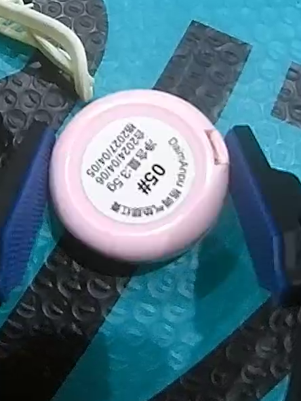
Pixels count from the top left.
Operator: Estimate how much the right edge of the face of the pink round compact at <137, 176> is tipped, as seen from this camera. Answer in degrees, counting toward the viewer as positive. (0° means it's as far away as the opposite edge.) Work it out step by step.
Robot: Normal (right, down, forward): [-0.04, -0.19, -0.98]
Result: 4
